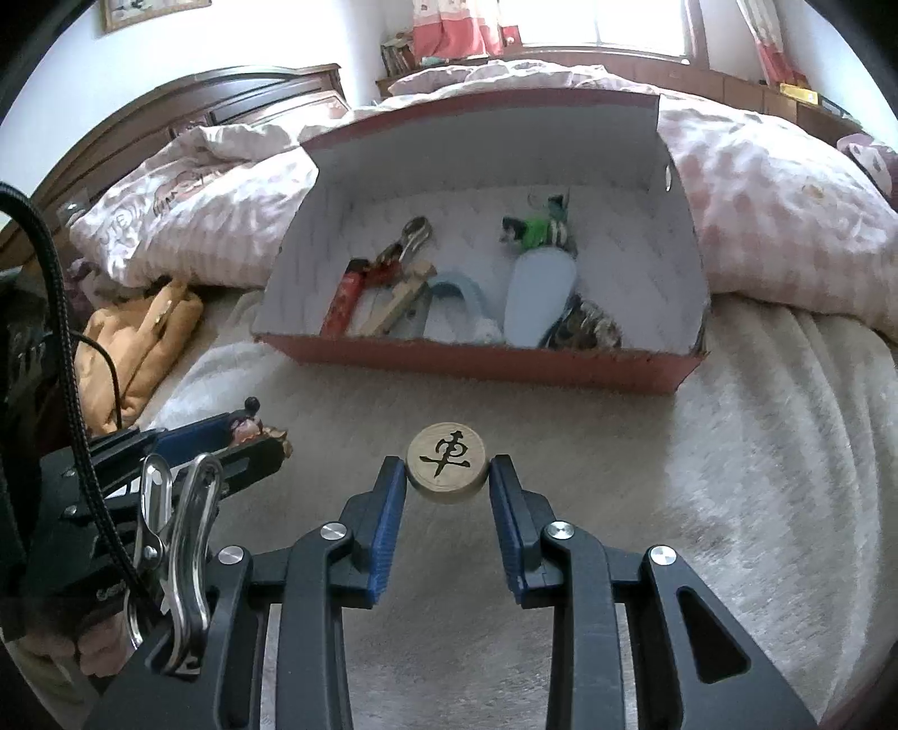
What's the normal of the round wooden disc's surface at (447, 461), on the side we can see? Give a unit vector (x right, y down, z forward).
(-0.09, -0.69, -0.72)

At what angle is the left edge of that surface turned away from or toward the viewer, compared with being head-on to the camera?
6 deg away from the viewer

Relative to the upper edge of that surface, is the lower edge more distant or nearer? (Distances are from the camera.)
nearer

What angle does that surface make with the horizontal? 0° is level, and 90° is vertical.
7 deg

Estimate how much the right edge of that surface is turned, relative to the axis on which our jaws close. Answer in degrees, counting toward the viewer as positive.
6

